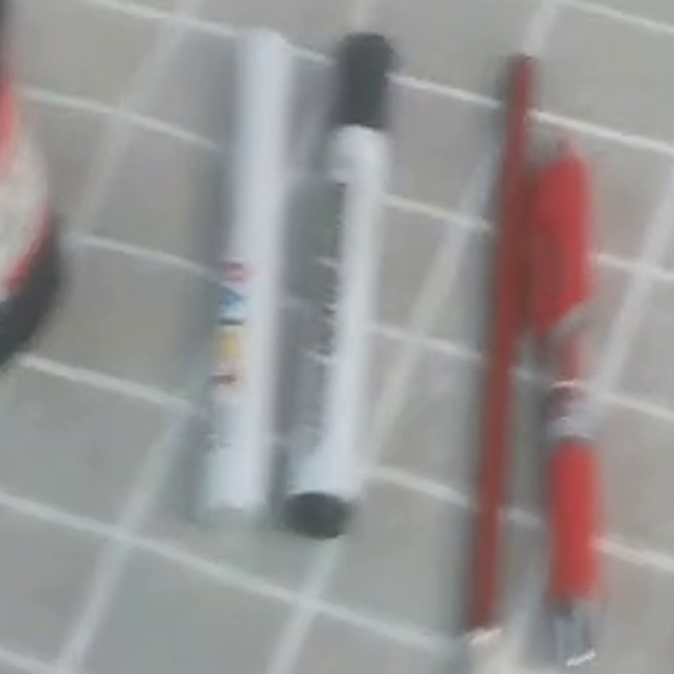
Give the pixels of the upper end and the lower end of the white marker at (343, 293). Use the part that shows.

(372, 36) and (316, 537)

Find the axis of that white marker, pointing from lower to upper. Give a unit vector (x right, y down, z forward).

(0.09, -0.84, 0.54)

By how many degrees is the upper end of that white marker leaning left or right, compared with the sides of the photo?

right by 6°

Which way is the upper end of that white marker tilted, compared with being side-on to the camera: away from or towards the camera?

away

